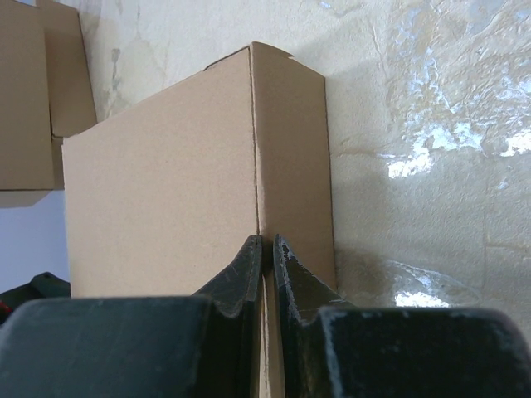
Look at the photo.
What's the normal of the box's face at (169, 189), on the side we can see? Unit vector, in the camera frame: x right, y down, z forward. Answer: (-0.65, 0.04, -0.76)
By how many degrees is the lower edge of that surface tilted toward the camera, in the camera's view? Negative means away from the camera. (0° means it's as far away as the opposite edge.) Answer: -2
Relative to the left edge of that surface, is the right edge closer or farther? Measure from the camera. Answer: Closer.
